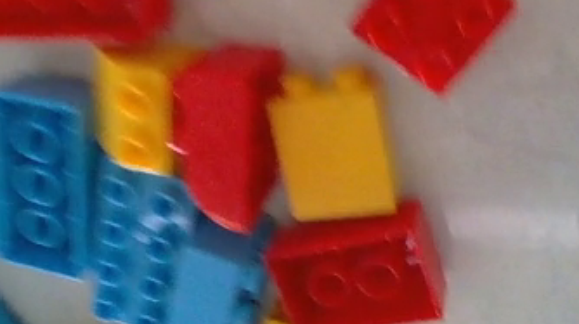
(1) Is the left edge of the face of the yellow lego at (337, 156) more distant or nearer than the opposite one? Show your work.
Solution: Normal (right, down, forward): x=-0.24, y=0.41, z=-0.88
Result: More distant
